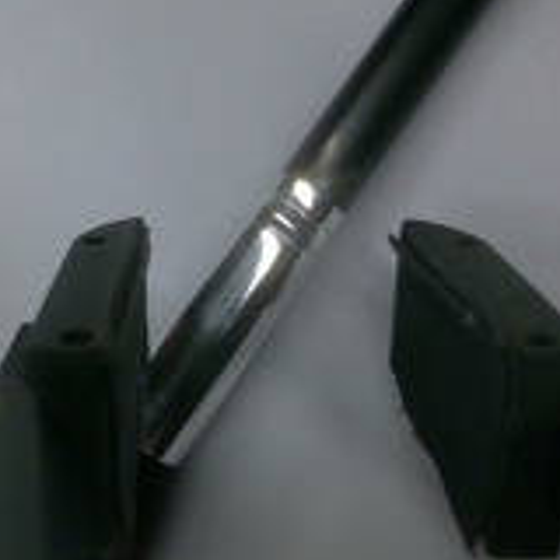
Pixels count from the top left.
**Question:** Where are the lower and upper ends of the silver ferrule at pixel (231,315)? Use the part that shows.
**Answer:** (144,449) and (315,185)

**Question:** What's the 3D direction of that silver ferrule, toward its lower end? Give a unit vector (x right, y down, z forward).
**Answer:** x=-0.54, y=0.84, z=-0.08

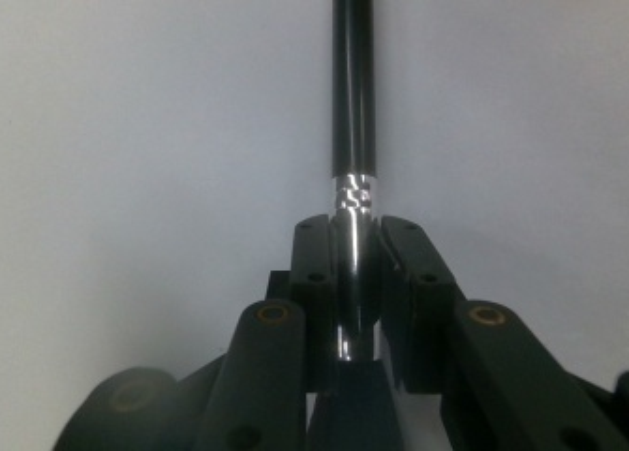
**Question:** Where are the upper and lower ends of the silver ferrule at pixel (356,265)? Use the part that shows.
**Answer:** (353,175) and (359,360)

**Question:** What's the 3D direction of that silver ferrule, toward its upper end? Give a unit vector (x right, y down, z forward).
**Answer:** x=-0.03, y=-1.00, z=0.05

